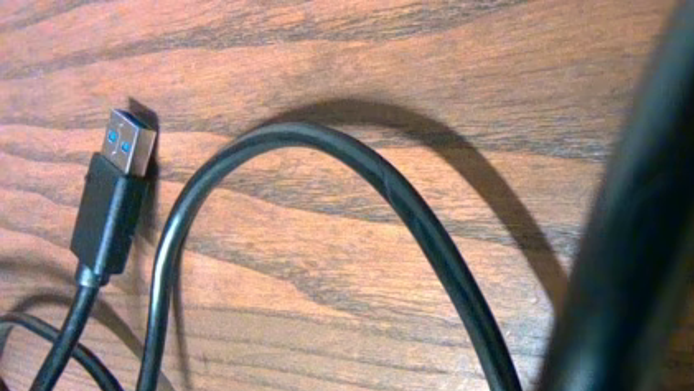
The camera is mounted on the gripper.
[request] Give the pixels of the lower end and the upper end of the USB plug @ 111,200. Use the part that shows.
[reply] 91,285 and 132,115
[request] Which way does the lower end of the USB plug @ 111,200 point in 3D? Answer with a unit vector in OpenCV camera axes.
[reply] [-0.38, 0.84, 0.38]
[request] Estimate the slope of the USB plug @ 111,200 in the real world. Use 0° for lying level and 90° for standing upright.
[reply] 7°
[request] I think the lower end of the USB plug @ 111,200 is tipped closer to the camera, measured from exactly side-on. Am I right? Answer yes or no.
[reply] no
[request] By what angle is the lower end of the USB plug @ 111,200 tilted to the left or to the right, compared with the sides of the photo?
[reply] 14° left
